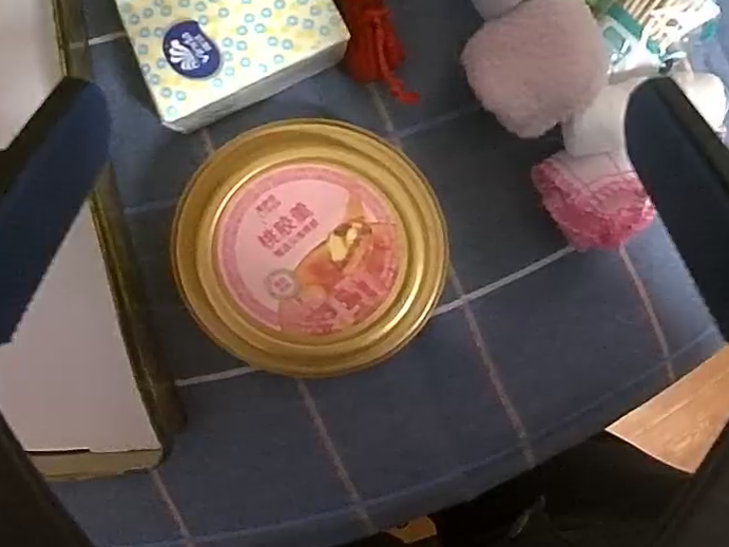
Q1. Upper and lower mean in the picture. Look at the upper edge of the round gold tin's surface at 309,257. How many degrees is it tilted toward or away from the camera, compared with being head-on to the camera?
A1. 3 degrees toward.

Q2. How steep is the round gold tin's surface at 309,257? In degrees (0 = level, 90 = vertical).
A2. 1 degree.

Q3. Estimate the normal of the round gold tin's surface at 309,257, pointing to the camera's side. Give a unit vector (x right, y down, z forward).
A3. x=0.10, y=0.07, z=-0.99

